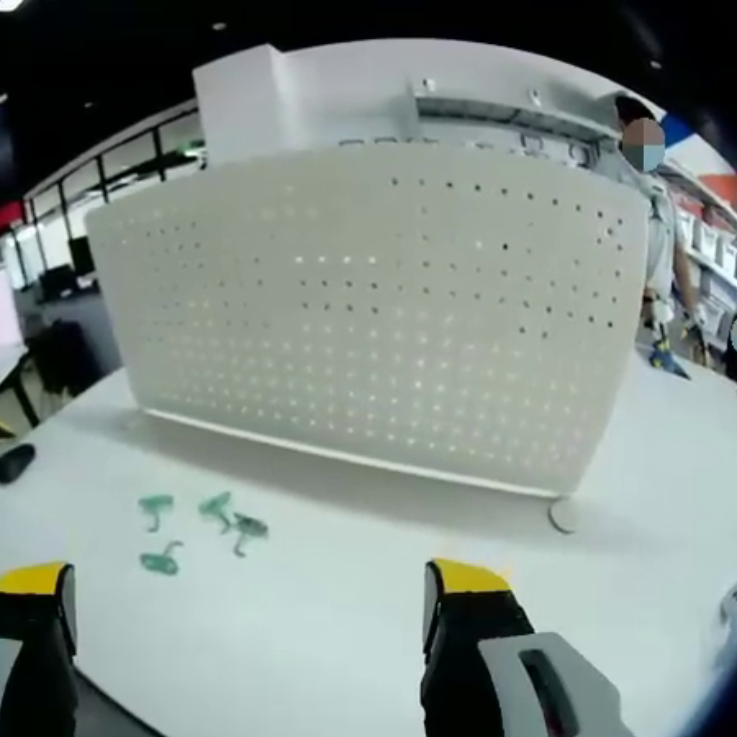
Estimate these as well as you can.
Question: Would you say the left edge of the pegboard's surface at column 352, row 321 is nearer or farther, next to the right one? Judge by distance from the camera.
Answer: Farther

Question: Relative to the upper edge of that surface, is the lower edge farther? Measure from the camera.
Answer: Yes

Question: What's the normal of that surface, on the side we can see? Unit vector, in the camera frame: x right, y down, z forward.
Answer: (-0.21, 0.44, -0.87)

